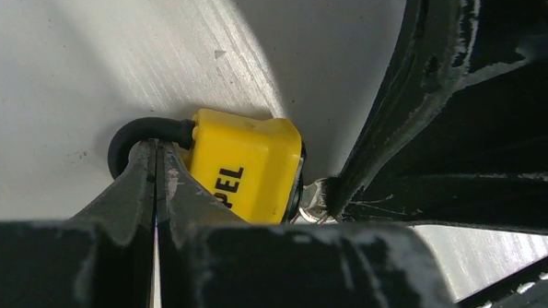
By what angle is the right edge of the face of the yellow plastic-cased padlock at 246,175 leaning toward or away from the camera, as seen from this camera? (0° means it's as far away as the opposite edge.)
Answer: 8° away
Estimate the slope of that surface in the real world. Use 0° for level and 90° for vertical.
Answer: 6°
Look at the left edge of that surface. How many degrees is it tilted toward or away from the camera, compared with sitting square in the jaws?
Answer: 3° away
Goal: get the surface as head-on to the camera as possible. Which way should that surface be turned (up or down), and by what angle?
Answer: turn it 23° up
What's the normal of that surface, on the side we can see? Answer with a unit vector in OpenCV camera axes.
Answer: x=0.20, y=0.33, z=-0.92
